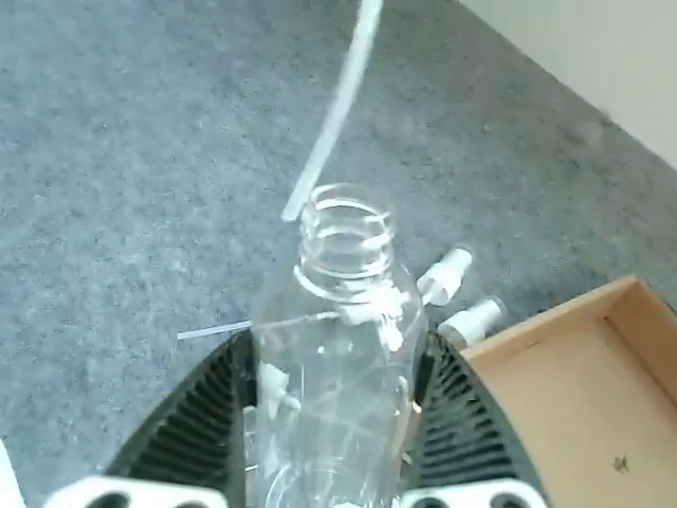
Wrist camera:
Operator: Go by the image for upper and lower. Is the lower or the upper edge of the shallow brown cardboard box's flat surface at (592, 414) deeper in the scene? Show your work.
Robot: Normal (right, down, forward): (0.12, -0.54, -0.83)
Result: the upper edge
